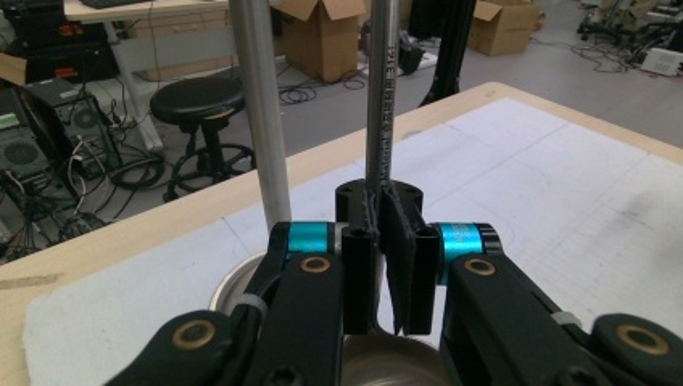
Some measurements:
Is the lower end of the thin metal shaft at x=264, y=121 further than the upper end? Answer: yes
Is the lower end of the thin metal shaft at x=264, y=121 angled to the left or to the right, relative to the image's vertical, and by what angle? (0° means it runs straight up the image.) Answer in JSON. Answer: {"direction": "right", "degrees": 8}
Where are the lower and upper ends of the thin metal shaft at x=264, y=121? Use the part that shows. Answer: x=279, y=227 and x=248, y=0
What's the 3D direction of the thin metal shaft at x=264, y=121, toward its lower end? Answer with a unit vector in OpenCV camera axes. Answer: (-0.01, 0.79, 0.62)
